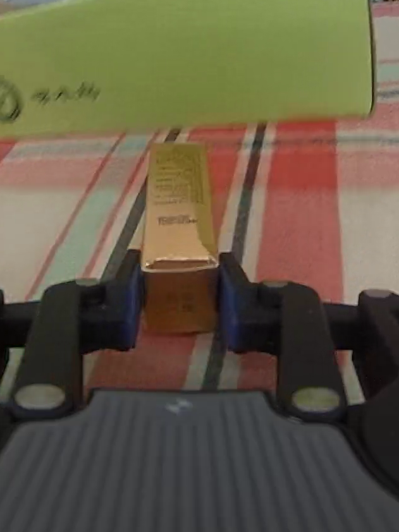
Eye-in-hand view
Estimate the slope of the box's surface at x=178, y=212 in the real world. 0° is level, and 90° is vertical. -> 7°
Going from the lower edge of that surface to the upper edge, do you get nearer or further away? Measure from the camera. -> further away
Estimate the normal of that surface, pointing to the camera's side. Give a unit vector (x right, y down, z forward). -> x=-0.07, y=-0.70, z=-0.71
